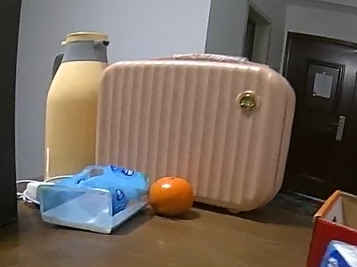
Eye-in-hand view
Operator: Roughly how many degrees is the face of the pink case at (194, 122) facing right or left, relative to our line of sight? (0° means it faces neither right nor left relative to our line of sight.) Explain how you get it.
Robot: Normal (right, down, forward): x=-0.41, y=0.02, z=-0.91
Result: Left by 22 degrees
